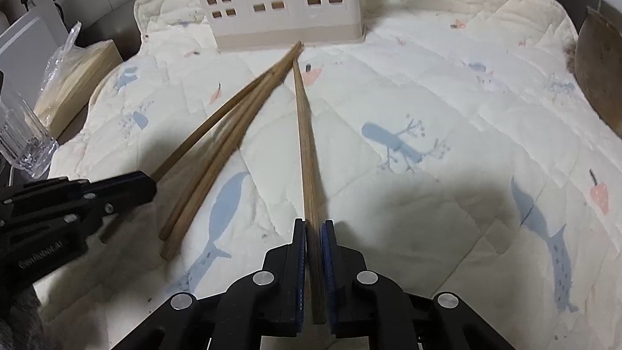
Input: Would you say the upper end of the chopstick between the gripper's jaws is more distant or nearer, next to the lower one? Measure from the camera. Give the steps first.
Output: Ends: upper (299, 59); lower (321, 324)
Axis, lower to upper (right, down, forward): (-0.07, -0.78, 0.62)
Result: More distant.
